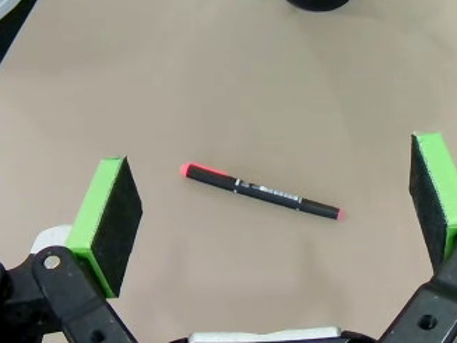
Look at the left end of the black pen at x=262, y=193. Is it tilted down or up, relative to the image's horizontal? Up.
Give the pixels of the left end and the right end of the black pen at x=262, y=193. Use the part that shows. x=182, y=167 and x=343, y=215
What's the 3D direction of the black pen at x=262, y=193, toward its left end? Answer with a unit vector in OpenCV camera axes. x=-0.94, y=-0.29, z=0.17
